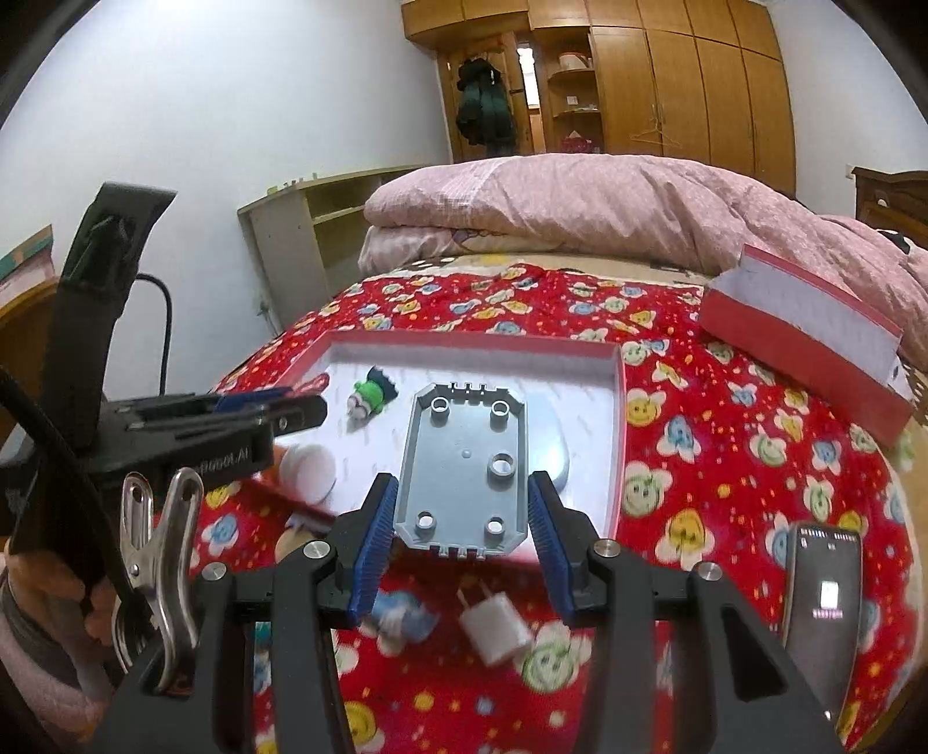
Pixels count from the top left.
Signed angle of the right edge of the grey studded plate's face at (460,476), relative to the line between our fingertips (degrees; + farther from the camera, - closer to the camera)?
1
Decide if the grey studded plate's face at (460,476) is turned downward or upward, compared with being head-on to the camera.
up
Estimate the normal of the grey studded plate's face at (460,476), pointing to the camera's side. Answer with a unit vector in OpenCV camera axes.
(0.02, -0.59, -0.81)
